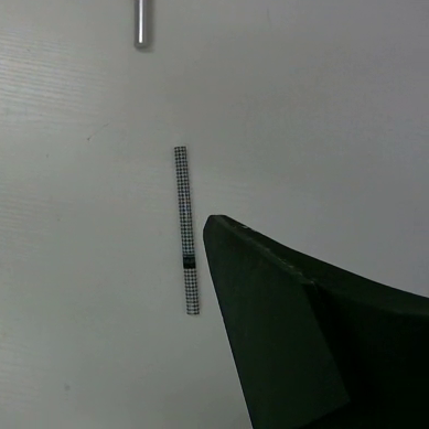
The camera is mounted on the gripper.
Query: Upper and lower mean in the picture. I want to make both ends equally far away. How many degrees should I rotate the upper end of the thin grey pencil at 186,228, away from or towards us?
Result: turn it away from us by 4°
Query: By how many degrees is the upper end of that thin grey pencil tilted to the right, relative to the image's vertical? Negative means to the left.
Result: -5
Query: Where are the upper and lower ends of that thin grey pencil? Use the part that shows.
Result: 179,146 and 193,314
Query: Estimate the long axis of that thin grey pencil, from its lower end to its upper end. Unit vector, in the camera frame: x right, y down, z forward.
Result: (-0.07, -1.00, -0.04)
